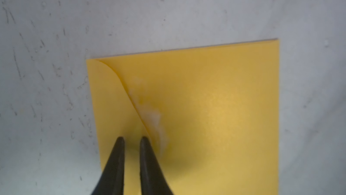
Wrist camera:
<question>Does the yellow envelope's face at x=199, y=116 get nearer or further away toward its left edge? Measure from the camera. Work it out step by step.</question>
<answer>Normal (right, down, forward): (0.11, 0.35, -0.93)
Result: nearer</answer>
